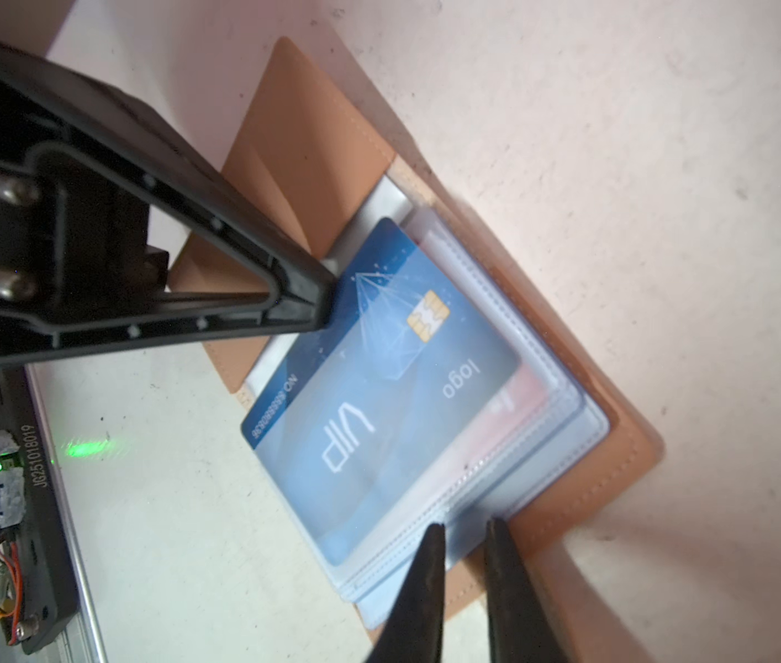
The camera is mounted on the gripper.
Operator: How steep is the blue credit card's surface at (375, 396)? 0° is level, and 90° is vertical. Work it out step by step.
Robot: Normal (right, down, forward): (-0.57, 0.06, -0.82)
Up: (-0.62, 0.03, -0.78)
Result: 4°
